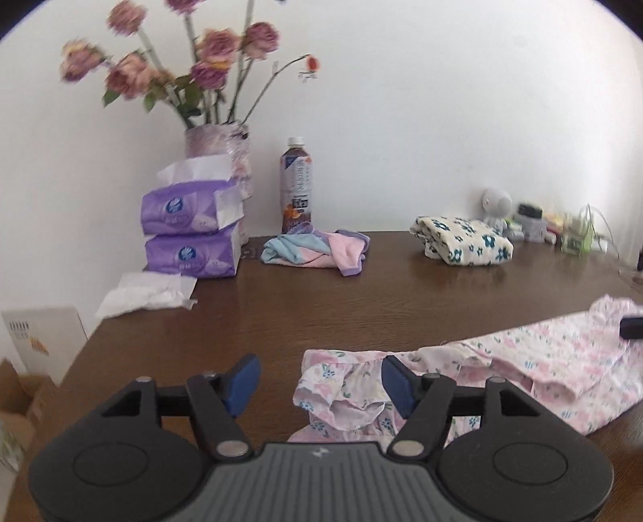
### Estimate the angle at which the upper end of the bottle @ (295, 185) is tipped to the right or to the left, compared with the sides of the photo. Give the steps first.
Ends: upper (295, 137); lower (296, 233)
Result: 1° to the left

